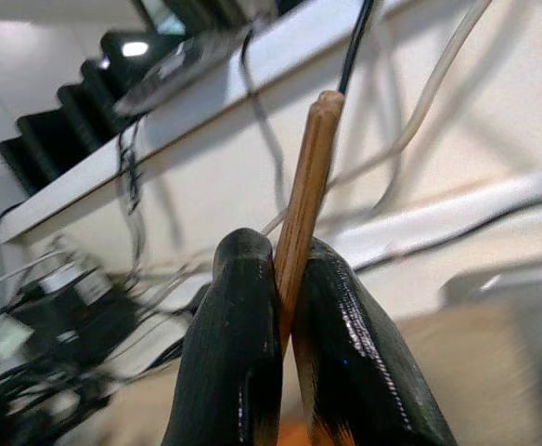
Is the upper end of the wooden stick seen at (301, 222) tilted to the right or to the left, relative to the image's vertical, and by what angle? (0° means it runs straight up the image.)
to the right by 12°
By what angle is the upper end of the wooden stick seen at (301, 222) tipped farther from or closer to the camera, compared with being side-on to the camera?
closer to the camera by 19°
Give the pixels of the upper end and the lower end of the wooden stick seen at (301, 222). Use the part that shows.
(329, 90) and (273, 352)
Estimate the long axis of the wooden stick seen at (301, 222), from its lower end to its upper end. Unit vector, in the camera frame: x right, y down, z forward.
(0.17, -0.94, -0.31)
